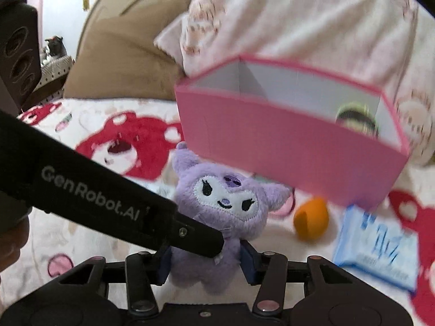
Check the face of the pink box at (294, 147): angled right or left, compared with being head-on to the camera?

left

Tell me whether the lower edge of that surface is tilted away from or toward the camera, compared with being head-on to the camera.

away

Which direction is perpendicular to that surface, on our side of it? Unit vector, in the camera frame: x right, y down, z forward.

x=-0.44, y=0.59, z=-0.68

